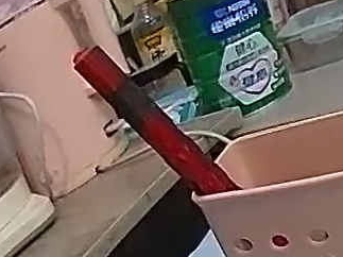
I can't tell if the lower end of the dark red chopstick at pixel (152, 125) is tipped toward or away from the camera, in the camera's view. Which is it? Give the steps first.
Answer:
Ends: lower (228, 200); upper (80, 50)
Axis, upper to lower (right, down, forward): [0.69, 0.67, 0.27]
Result: away from the camera
